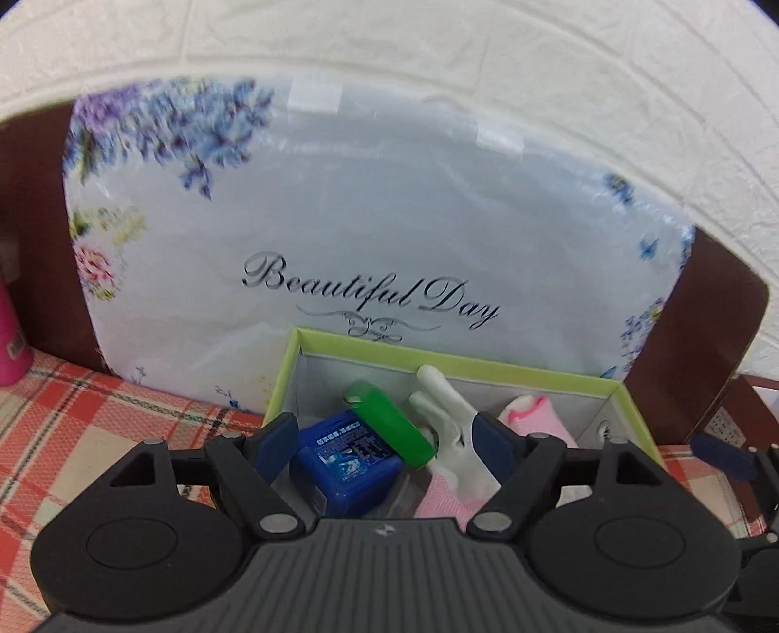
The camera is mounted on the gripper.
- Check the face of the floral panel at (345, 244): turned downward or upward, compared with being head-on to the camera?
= Down.
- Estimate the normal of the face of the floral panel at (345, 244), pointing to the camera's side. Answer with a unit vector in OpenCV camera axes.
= [0.02, 0.52, -0.85]
